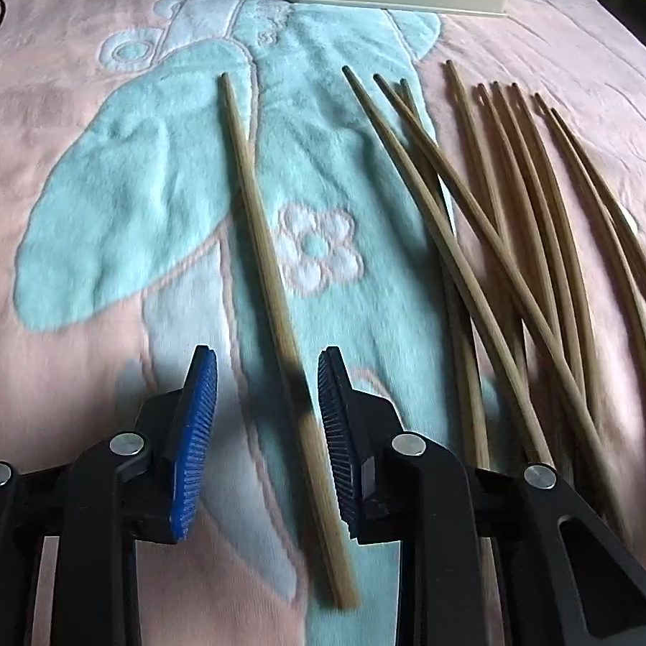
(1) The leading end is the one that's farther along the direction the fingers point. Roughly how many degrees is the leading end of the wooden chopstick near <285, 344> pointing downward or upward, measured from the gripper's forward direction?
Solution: 41 degrees upward.
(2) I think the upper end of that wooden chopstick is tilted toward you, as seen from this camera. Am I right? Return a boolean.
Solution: False
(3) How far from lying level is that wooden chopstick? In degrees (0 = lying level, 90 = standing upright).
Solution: 1 degree.
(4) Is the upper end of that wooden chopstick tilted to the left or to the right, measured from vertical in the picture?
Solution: To the left.
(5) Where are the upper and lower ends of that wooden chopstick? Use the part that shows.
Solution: <224, 73> and <347, 609>
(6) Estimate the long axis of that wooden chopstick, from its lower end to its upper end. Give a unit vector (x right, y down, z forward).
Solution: (-0.25, -0.90, 0.36)
